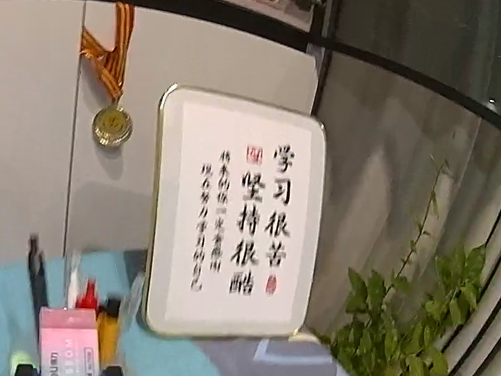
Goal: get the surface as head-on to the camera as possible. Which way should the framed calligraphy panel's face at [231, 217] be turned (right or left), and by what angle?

Turn it 26° left.

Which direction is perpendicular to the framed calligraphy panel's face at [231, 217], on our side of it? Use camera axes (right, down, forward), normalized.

[0.48, 0.00, -0.88]

